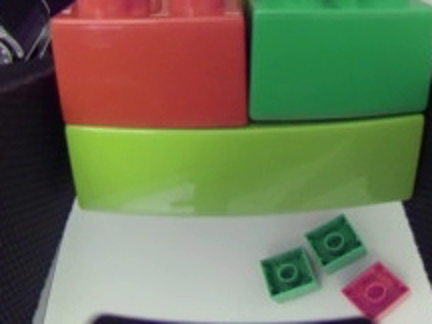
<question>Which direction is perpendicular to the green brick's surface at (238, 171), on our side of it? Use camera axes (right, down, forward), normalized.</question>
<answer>x=-0.02, y=0.56, z=-0.83</answer>
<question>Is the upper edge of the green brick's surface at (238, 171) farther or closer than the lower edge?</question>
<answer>closer</answer>
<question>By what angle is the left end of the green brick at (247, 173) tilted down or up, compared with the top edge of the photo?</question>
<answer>down by 3°</answer>
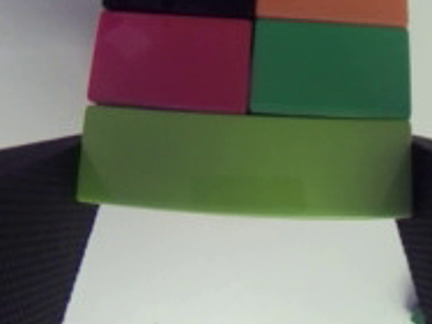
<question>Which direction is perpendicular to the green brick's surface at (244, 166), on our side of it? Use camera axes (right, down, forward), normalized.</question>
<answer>x=-0.03, y=-0.05, z=-1.00</answer>
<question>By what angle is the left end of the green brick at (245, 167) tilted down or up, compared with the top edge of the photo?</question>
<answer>up by 4°</answer>
